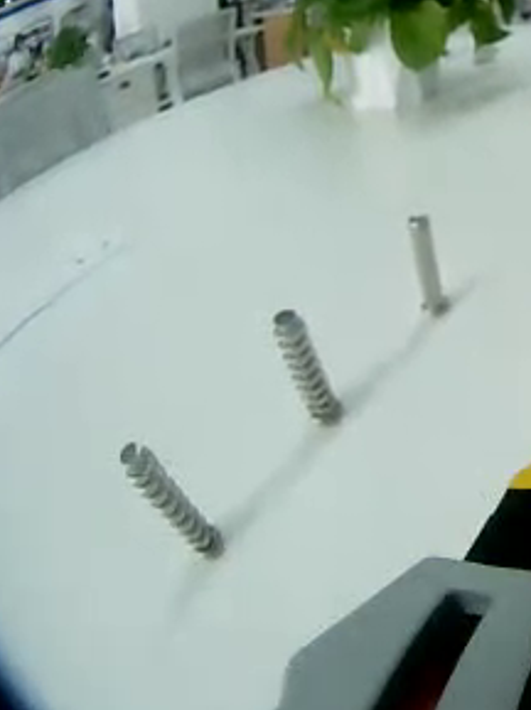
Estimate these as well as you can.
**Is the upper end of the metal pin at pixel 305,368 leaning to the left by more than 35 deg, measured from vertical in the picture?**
no

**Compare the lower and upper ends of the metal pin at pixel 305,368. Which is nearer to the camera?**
upper

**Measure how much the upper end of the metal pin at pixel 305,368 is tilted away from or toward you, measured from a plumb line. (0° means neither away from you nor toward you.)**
0 deg

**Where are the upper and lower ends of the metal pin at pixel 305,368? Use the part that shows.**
281,311 and 331,423

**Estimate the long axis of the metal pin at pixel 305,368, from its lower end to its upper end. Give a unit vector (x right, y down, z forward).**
x=-0.36, y=-0.74, z=-0.57

